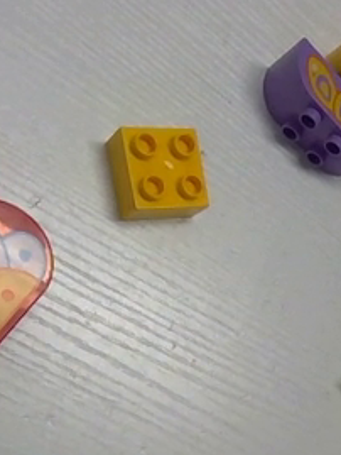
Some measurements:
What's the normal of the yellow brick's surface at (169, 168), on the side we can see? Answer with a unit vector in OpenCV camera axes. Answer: [0.33, -0.19, -0.92]
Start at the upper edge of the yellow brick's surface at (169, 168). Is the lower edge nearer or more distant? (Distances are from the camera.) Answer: Nearer.
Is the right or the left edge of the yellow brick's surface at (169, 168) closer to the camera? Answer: Left.
